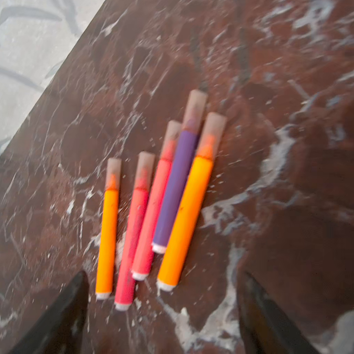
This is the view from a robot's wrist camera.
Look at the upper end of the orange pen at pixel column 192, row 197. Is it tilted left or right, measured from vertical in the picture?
right

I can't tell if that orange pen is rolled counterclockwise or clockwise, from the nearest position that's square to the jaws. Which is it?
clockwise

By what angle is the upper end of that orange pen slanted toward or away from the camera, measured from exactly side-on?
toward by 4 degrees

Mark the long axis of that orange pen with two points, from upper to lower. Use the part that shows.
column 218, row 113 and column 164, row 290

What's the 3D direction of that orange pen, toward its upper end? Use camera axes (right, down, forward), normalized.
[0.32, -0.95, -0.01]

